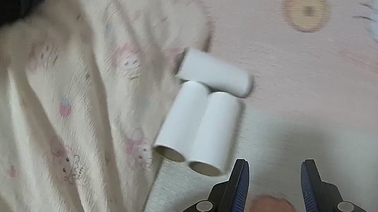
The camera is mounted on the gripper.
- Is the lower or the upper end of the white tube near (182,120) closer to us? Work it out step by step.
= Ends: upper (200,83); lower (167,158)
Axis, lower to upper (right, down, forward): x=0.37, y=-0.77, z=0.52
Result: the lower end
